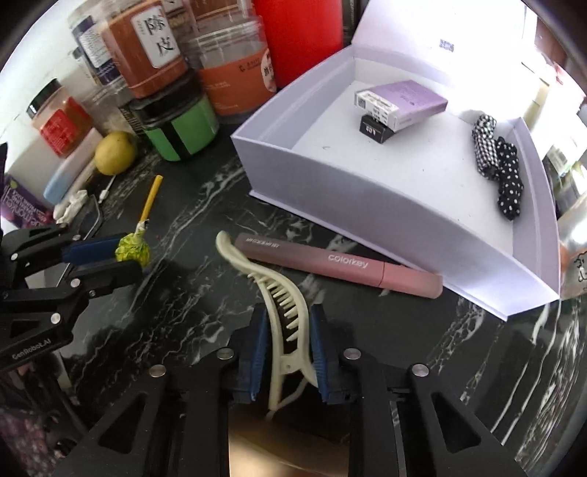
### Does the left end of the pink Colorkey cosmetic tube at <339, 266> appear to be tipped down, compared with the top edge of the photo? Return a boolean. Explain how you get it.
Ends: left <235, 242>; right <442, 288>
Result: False

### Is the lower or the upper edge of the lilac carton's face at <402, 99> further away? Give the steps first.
Normal (right, down, forward): x=-0.12, y=-0.42, z=-0.90
Result: The upper edge.

